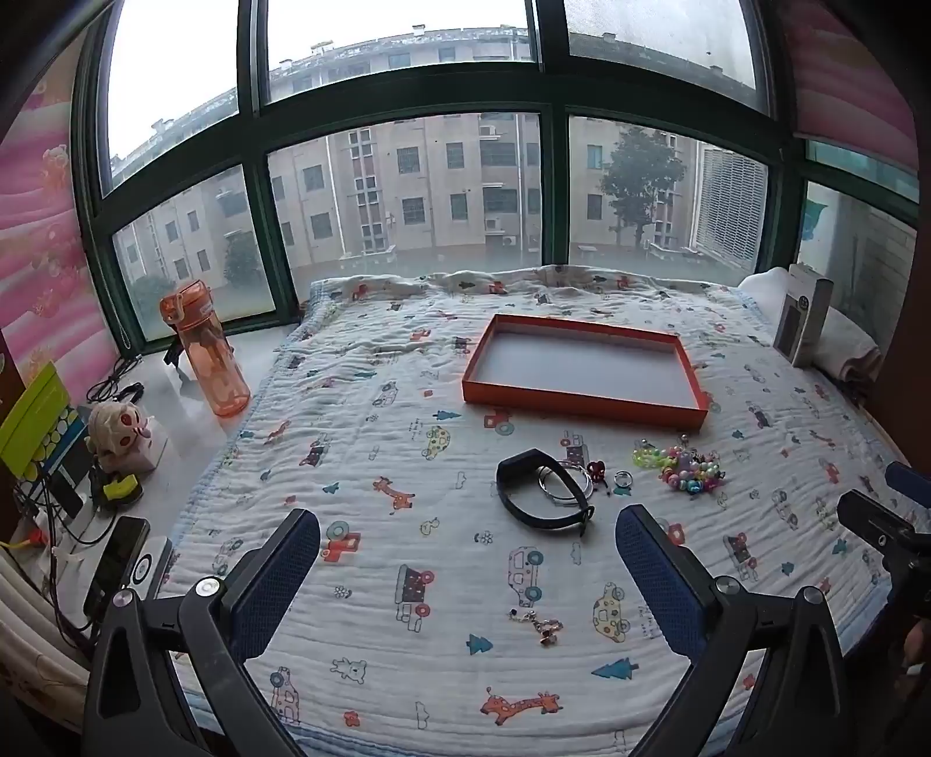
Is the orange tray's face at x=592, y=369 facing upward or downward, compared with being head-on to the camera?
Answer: upward
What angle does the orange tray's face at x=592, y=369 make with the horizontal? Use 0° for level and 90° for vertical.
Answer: 2 deg
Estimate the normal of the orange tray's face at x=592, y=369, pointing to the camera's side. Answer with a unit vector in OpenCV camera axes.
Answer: (-0.07, -0.82, -0.57)
